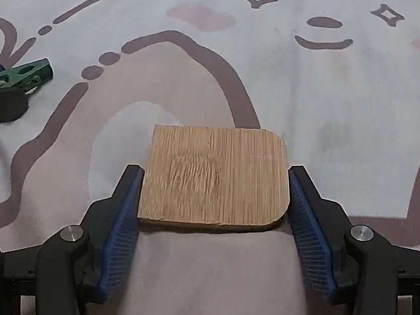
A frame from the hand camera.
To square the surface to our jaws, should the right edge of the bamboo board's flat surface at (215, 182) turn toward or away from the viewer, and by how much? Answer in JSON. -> {"turn": "away", "degrees": 1}
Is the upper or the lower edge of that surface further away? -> Upper.
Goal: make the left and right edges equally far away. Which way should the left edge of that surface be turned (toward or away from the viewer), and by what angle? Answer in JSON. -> {"turn": "toward", "degrees": 1}
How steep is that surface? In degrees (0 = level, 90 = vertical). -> 4°.
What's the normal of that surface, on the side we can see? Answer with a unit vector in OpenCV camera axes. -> (-0.03, -0.53, -0.85)
